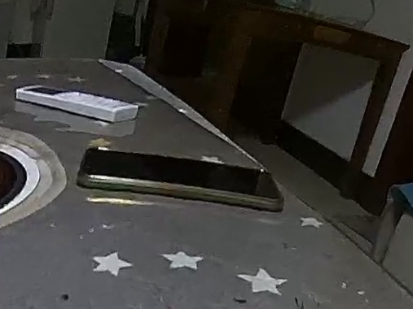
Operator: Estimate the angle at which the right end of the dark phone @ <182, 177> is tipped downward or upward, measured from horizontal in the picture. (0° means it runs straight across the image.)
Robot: 8 deg down
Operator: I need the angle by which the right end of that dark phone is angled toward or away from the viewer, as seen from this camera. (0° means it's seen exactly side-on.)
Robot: 6 deg away
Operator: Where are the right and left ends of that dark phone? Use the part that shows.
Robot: <285, 194> and <79, 166>
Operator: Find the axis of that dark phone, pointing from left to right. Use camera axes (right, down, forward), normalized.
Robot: [0.98, 0.17, 0.14]
